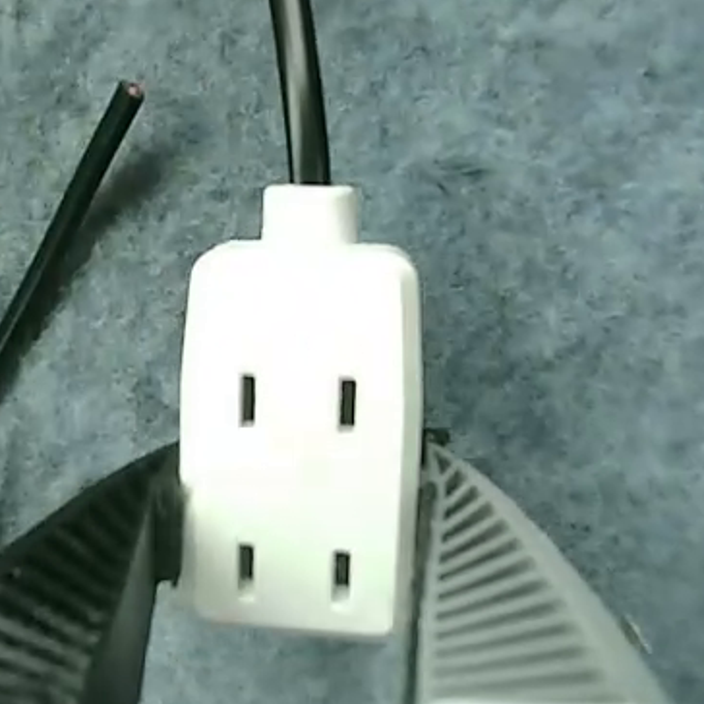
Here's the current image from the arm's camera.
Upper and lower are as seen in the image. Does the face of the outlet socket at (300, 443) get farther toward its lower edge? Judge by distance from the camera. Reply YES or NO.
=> YES
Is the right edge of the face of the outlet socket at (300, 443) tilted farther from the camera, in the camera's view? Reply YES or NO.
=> NO
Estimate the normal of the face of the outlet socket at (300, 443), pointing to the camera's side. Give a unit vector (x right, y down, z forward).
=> [-0.10, 0.12, -0.99]
